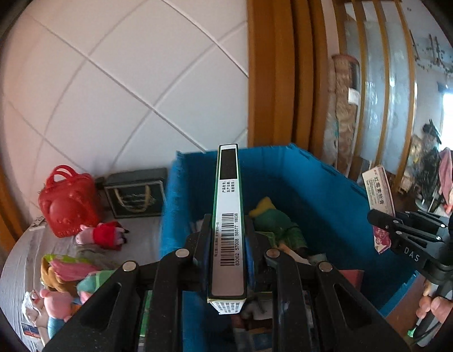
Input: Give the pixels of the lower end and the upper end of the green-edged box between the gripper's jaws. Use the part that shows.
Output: column 225, row 315 and column 229, row 143
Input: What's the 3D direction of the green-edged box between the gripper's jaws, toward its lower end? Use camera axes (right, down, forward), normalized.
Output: (-0.02, 0.62, -0.78)
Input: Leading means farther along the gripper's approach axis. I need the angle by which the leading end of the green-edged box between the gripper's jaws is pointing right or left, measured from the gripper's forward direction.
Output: Right by 2 degrees
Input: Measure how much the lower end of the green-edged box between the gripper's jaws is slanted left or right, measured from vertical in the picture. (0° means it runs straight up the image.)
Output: Left by 1 degree
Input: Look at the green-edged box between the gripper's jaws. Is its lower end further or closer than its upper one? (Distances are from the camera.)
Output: Closer
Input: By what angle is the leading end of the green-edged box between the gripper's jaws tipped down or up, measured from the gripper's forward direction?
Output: Up by 22 degrees
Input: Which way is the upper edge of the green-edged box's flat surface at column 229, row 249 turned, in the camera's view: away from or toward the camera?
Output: Away
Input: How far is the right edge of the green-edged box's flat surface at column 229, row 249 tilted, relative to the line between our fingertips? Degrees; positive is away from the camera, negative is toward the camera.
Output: -5
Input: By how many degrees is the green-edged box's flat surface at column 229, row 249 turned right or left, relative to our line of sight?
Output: Left by 3 degrees
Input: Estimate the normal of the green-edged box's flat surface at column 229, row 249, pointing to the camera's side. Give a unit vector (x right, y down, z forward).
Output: (-0.07, -0.80, -0.60)
